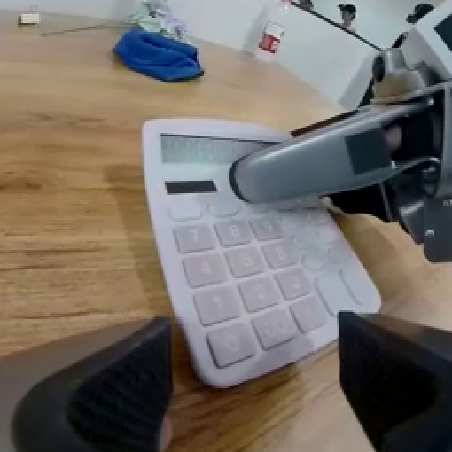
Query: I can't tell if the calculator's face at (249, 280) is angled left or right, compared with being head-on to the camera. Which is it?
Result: right
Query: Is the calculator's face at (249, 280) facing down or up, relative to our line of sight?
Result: up
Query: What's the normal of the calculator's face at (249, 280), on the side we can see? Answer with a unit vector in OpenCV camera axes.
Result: [0.30, -0.54, -0.78]
